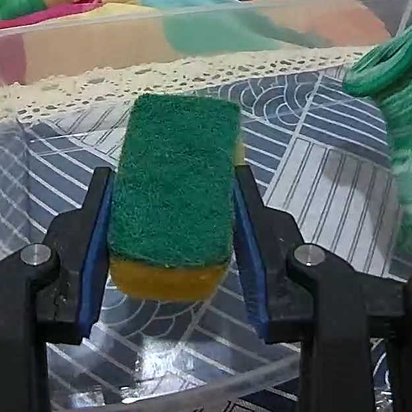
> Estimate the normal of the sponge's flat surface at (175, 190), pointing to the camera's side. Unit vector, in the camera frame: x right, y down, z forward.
x=0.12, y=-0.49, z=-0.86
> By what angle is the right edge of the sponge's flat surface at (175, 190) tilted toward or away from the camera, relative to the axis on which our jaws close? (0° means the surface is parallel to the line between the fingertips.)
away by 3°
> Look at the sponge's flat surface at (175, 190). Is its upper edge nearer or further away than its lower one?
further away
